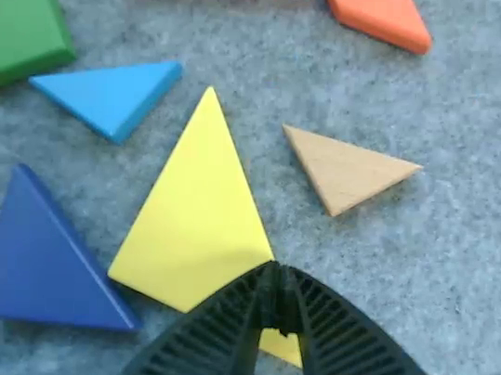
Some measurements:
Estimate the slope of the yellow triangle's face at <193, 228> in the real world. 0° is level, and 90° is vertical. 1°
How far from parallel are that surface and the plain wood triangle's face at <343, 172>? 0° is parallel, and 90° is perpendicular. 1°
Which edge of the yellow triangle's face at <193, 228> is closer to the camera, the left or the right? the right edge
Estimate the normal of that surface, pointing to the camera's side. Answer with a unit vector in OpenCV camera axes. x=-0.10, y=-0.17, z=-0.98
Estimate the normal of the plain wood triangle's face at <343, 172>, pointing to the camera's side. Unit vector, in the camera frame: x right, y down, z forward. x=-0.10, y=-0.18, z=-0.98
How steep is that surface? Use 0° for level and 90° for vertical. 1°
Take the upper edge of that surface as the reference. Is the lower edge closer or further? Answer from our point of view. closer
